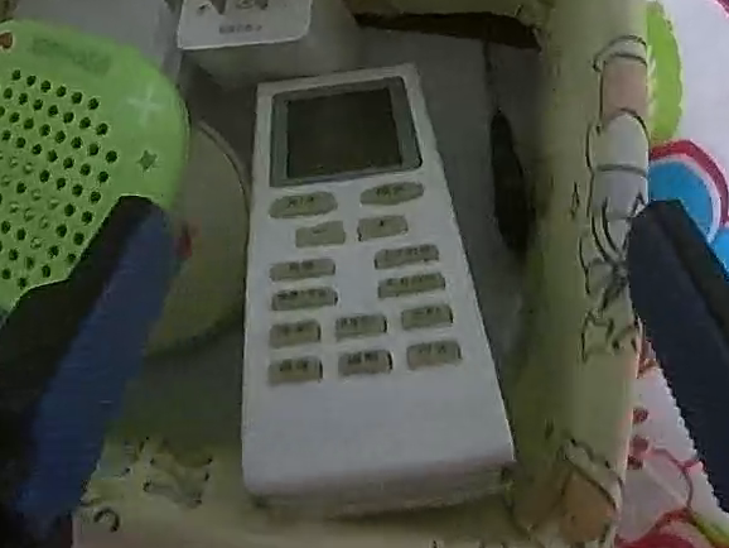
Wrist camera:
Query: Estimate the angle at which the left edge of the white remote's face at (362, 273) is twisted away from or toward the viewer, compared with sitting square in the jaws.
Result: 6 deg away from the viewer.
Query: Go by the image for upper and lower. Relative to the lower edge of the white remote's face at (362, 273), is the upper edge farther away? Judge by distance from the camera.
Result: Yes.
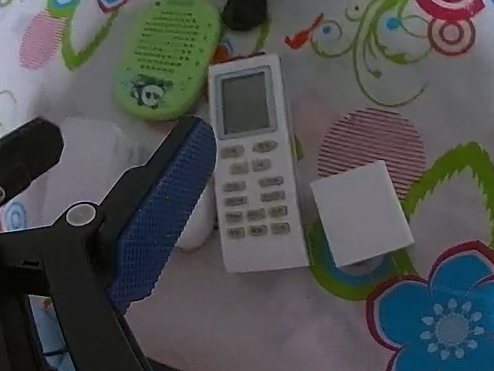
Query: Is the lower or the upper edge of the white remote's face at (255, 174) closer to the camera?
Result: The lower edge.
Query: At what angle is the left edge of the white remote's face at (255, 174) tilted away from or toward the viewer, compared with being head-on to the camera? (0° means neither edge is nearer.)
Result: 20 deg away from the viewer.
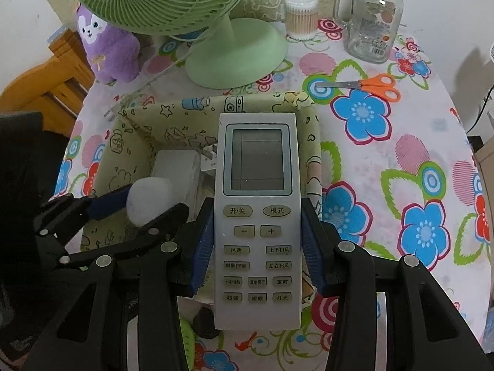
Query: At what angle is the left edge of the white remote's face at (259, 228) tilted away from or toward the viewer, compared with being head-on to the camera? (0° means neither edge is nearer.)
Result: 1 deg away from the viewer.
